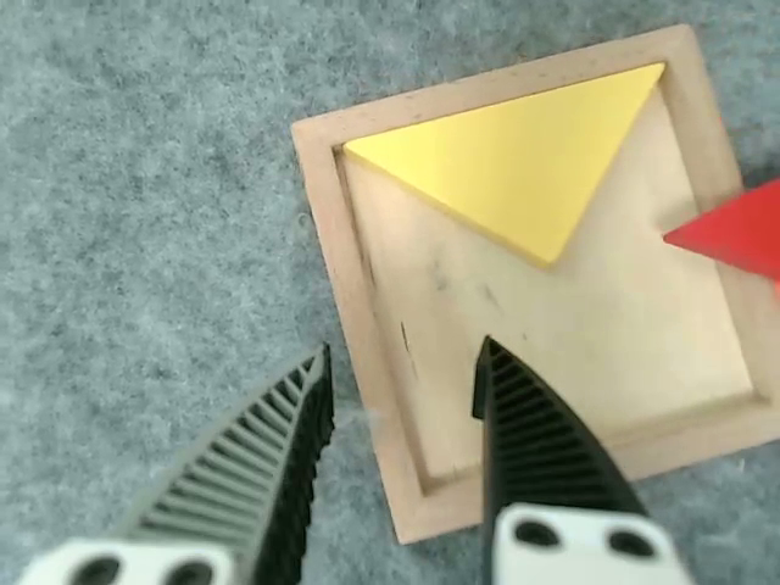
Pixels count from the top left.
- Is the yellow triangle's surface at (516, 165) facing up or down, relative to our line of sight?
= Up
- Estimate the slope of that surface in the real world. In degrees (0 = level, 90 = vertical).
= 1 deg
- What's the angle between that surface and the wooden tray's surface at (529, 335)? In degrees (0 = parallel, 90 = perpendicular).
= 1 deg
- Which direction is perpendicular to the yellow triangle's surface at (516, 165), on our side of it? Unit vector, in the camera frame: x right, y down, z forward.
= [0.01, -0.09, -1.00]
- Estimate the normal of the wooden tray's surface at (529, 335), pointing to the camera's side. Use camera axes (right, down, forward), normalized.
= [0.02, -0.09, -1.00]
